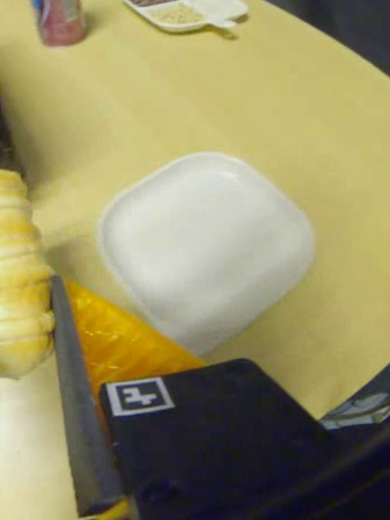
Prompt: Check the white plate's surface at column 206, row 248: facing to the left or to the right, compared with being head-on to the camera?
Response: to the right

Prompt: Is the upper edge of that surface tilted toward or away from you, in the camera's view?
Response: away from me

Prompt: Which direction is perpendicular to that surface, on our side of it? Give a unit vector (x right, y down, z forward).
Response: [0.16, -0.31, -0.94]

